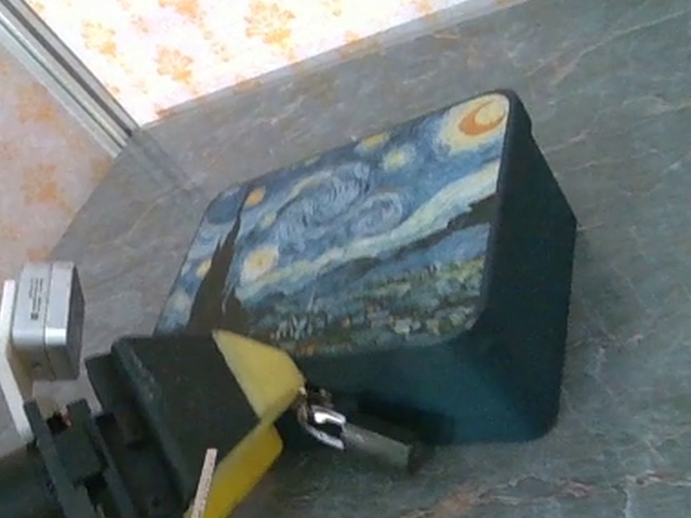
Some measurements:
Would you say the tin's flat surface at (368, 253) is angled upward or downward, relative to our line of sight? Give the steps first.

Normal (right, down, forward): x=-0.52, y=-0.63, z=-0.58
Result: up

